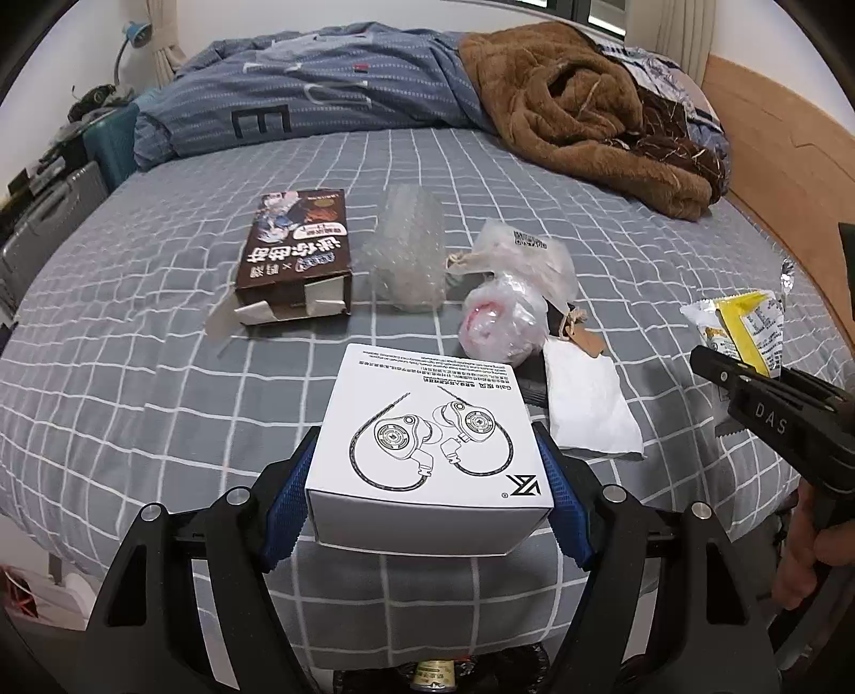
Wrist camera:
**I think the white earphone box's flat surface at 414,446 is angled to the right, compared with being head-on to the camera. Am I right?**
yep

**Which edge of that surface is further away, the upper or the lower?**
upper

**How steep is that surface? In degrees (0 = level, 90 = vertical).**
16 degrees

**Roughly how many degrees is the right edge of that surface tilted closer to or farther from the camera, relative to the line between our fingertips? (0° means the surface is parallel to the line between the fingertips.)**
farther by 8 degrees

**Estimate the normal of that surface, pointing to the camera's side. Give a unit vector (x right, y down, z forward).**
x=0.16, y=-0.81, z=-0.57

